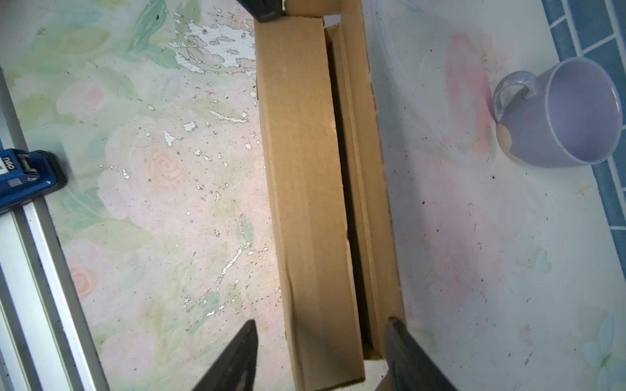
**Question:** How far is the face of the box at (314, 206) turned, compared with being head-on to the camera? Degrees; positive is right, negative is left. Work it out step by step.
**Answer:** Normal (right, down, forward): [0.10, -0.07, -0.99]
Result: 6

